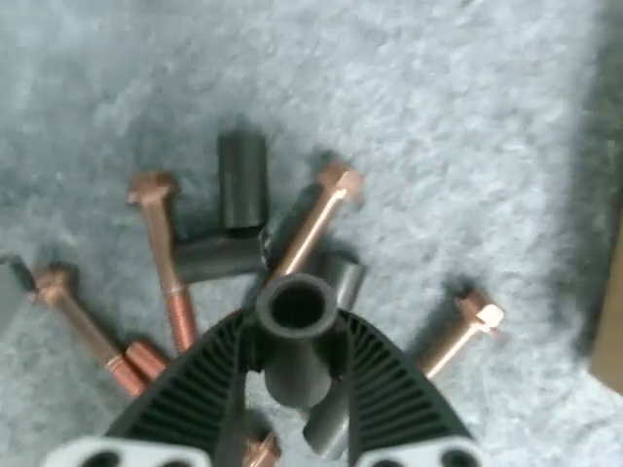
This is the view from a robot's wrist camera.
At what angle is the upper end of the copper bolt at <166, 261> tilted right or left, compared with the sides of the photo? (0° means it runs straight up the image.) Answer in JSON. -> {"direction": "left", "degrees": 15}
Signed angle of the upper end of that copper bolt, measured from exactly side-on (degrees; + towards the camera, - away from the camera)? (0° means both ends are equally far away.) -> 6
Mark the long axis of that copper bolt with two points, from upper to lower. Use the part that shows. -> <143, 172> and <189, 349>
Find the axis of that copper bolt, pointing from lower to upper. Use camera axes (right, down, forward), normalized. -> (-0.21, -0.97, -0.11)
